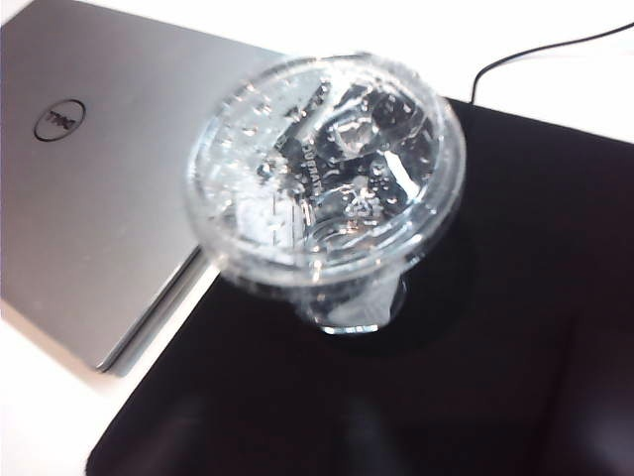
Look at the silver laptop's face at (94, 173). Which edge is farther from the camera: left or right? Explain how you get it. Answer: Normal (right, down, forward): [-0.19, -0.48, -0.85]
Result: Left
